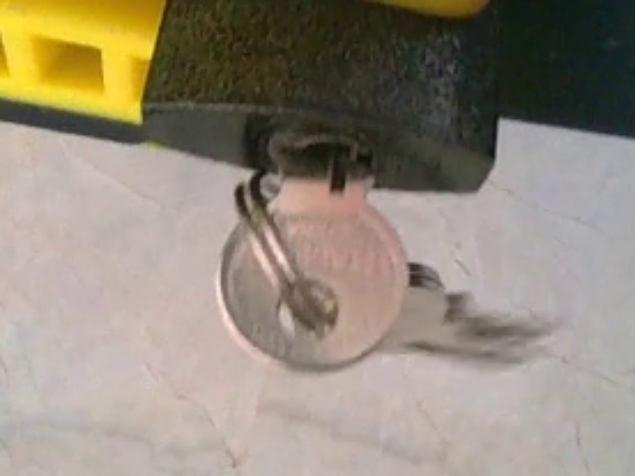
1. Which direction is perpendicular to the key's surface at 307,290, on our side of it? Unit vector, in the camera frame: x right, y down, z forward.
x=-0.07, y=0.11, z=-0.99
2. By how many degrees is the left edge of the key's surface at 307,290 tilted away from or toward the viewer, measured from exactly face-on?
5° away from the viewer
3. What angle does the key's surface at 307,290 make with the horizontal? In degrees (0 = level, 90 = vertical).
45°
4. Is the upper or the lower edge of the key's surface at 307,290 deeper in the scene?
the lower edge
